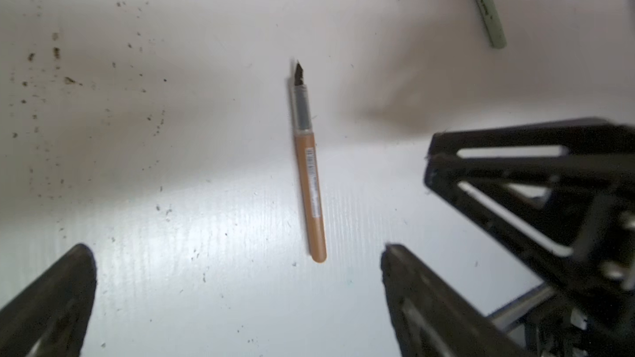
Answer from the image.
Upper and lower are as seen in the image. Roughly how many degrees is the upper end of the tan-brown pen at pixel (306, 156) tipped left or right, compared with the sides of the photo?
left by 7°
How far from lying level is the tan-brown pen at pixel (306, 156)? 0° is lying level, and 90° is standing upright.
1°
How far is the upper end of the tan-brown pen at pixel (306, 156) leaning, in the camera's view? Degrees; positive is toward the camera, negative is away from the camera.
14
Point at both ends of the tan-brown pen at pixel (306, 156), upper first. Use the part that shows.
(294, 63) and (320, 262)
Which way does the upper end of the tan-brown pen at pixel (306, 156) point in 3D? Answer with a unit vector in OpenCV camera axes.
[-0.10, -0.95, -0.29]
